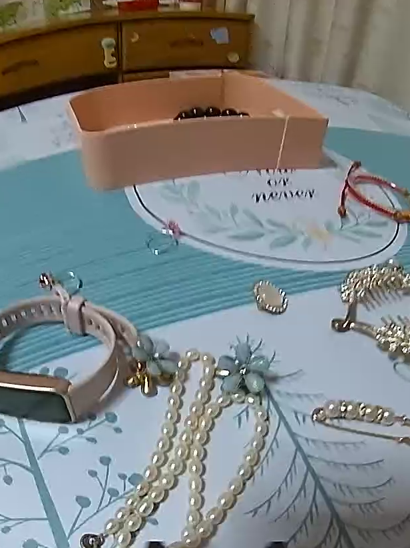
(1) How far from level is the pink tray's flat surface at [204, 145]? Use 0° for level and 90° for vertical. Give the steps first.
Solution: Normal (right, down, forward): x=0.34, y=0.65, z=-0.68
Up: x=0.05, y=-0.74, z=-0.67
Result: 90 degrees
